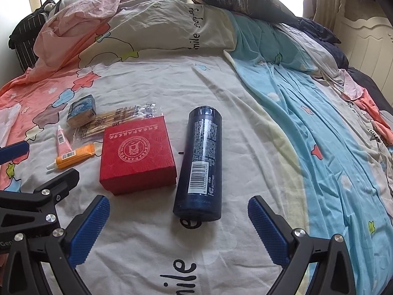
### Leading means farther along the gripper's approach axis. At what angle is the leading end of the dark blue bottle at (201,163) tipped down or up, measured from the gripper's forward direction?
Up by 38°

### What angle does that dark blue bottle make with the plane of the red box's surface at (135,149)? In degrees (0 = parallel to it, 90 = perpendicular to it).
0°

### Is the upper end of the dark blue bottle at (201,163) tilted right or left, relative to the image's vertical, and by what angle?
Right by 4°

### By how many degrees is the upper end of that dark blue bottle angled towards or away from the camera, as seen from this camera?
Away by 38°

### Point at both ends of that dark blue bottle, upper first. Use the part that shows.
(204,106) and (195,221)

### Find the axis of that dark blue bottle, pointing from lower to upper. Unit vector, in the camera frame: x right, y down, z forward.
x=0.07, y=-0.78, z=0.63

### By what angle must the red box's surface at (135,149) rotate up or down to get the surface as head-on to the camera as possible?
Turn it down by 40°

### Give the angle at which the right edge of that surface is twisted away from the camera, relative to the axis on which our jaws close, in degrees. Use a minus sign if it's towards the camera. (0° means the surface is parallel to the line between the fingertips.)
-3

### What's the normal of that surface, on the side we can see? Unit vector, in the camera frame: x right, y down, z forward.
x=0.03, y=-0.63, z=-0.78

